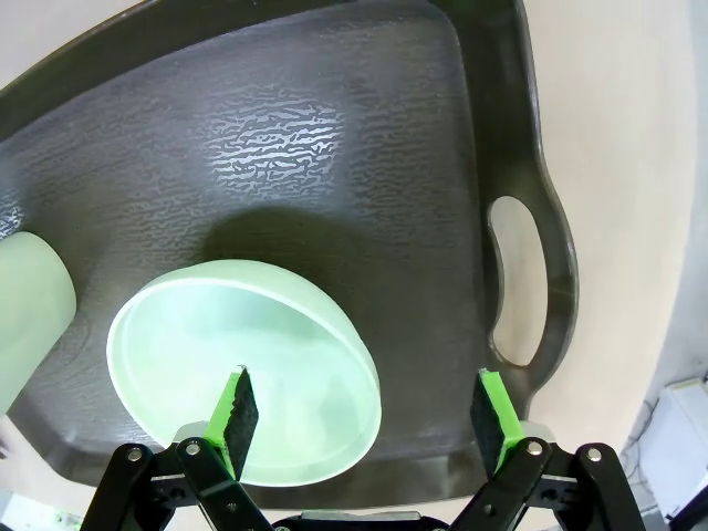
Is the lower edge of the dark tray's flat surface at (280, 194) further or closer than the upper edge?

further

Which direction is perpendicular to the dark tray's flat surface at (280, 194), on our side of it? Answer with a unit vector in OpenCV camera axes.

(-0.04, 0.46, -0.89)

